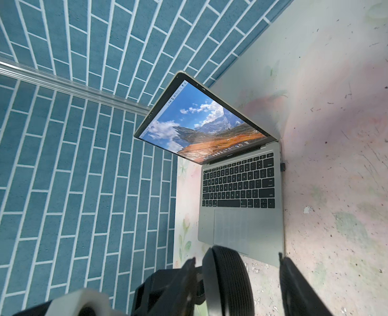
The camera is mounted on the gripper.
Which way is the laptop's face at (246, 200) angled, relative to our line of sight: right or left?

Left.

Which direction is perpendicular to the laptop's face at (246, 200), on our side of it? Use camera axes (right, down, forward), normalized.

[-0.89, -0.14, -0.44]

